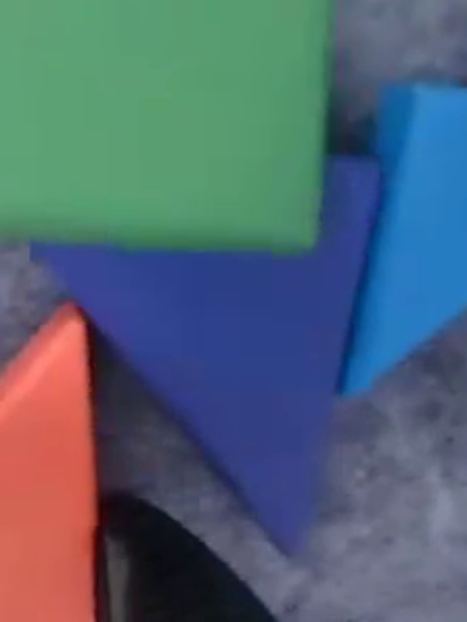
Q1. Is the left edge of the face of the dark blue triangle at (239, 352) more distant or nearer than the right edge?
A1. Nearer

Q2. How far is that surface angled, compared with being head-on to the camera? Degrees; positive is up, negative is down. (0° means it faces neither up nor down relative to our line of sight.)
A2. -19

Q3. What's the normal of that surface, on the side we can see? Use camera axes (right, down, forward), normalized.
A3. [0.28, 0.28, -0.92]

